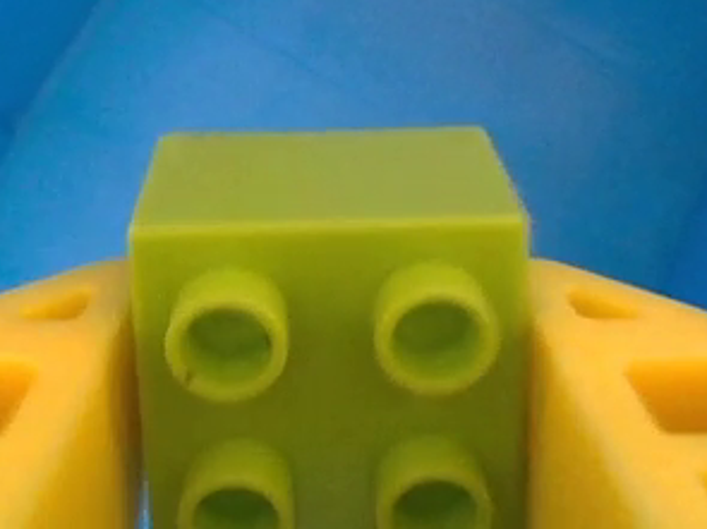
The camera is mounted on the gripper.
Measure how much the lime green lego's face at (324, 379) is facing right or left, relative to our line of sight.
Right by 2 deg.
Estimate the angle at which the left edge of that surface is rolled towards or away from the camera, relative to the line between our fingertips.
Towards the camera by 2 deg.
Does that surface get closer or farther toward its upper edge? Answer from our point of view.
Closer.
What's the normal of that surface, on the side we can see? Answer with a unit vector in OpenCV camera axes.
(0.06, 0.50, -0.86)
